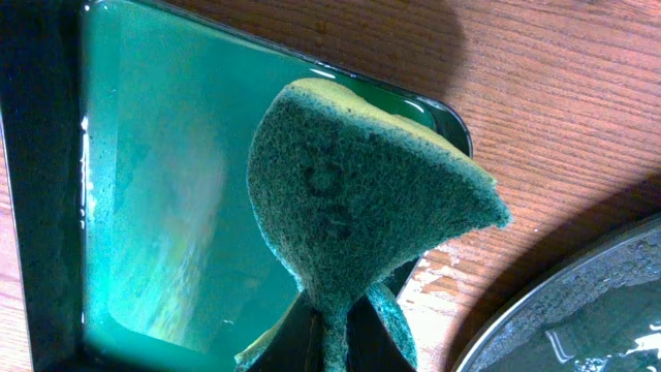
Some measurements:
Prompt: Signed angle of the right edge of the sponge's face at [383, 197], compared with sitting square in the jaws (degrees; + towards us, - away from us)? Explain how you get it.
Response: Normal (right, down, forward): [0.01, 0.20, -0.98]
Line between the fingertips: [1.00, 0.01, -0.01]
Result: -1

